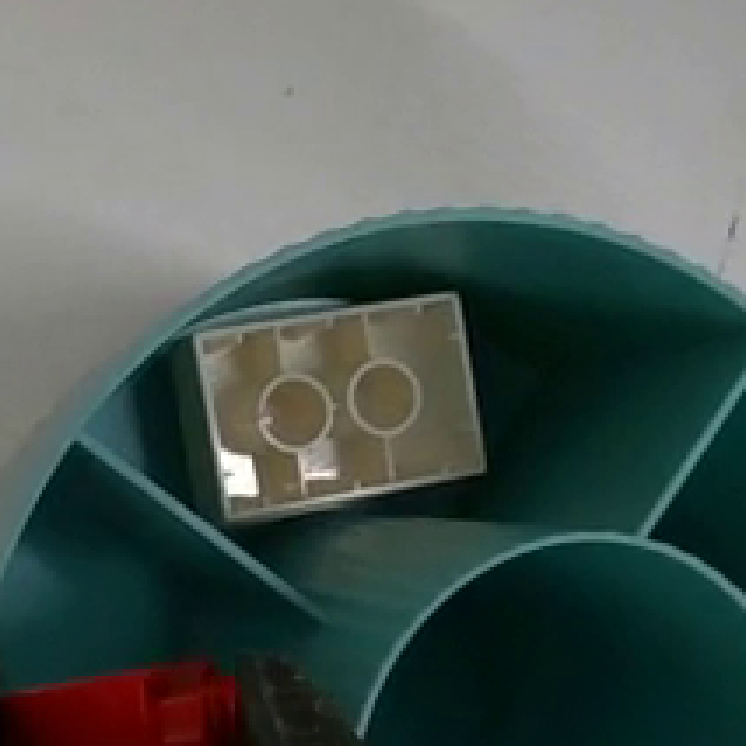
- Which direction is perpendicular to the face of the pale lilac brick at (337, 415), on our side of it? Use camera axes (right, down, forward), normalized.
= (0.26, -0.07, -0.96)
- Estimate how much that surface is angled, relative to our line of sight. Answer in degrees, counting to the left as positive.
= -14
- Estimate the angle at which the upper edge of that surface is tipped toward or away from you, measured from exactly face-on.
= away from me by 3 deg
